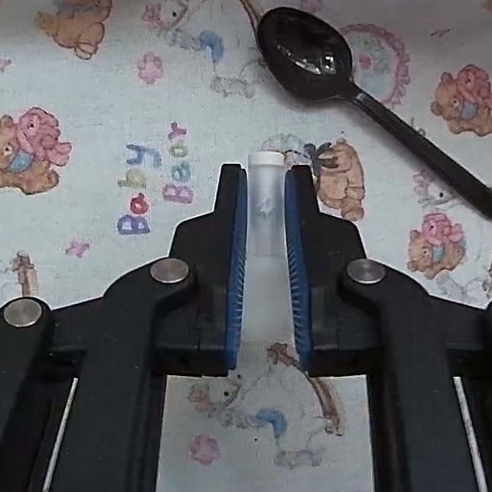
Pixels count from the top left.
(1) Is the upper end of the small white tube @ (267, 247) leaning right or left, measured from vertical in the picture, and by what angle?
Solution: 1 deg left
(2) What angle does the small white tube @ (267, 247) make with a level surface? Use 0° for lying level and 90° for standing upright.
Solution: 37 deg
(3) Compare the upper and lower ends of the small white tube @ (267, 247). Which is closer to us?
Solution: the upper end
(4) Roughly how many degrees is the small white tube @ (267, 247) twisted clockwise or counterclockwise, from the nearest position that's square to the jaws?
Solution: 1 deg counterclockwise
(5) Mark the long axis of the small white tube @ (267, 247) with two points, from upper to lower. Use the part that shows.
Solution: (266, 151) and (268, 343)
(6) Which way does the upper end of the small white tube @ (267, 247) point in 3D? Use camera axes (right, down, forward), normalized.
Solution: [-0.03, -0.84, -0.55]
